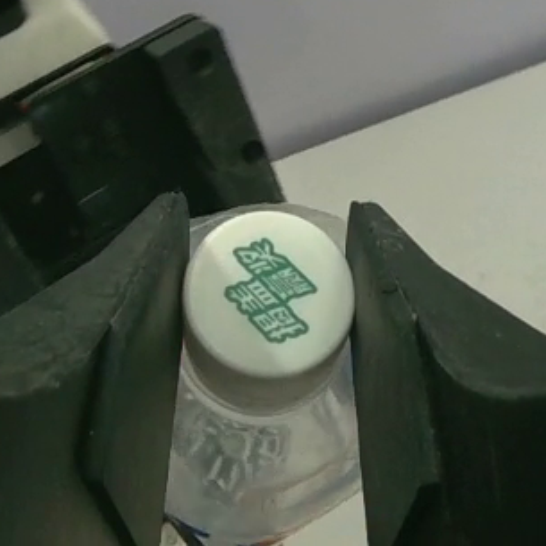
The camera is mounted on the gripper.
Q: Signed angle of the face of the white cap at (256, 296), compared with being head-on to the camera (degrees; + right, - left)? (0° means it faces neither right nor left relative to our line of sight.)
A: -3
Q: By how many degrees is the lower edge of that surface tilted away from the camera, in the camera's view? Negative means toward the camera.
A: -19
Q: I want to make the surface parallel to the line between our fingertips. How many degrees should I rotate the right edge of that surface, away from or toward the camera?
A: turn it away from the camera by 2 degrees
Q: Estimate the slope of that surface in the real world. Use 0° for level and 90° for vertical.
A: 16 degrees
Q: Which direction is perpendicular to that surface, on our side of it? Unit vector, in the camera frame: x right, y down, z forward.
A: (-0.03, -0.36, -0.93)
